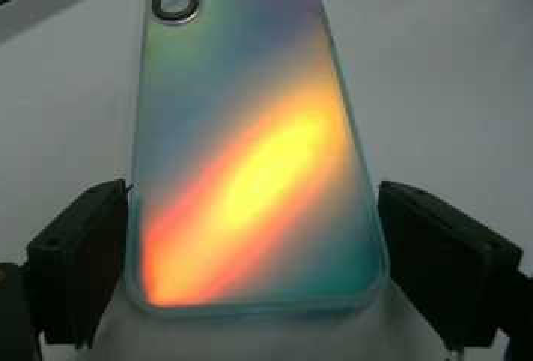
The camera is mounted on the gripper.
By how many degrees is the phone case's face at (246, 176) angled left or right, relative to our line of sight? 5° right
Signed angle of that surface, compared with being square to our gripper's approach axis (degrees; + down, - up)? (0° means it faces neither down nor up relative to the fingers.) -43
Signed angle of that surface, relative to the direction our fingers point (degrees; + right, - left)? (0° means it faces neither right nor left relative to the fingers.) 0
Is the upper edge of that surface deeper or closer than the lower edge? deeper
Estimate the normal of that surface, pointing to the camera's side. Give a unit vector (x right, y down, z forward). x=0.13, y=-0.43, z=-0.89
